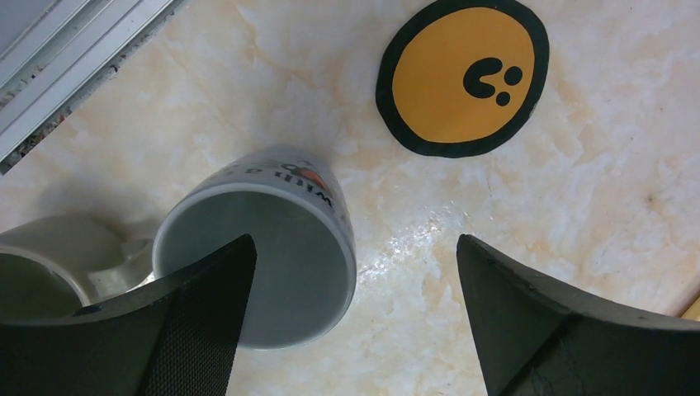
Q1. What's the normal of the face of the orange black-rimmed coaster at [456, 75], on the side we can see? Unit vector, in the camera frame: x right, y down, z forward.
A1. [0.02, 0.33, -0.94]

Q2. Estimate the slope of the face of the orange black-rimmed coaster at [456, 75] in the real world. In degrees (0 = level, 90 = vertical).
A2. 0 degrees.

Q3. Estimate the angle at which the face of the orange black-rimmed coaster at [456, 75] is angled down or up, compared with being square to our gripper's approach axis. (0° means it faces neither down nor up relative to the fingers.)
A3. 30 degrees up.

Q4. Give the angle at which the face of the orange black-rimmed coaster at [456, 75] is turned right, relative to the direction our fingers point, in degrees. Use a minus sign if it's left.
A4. 3

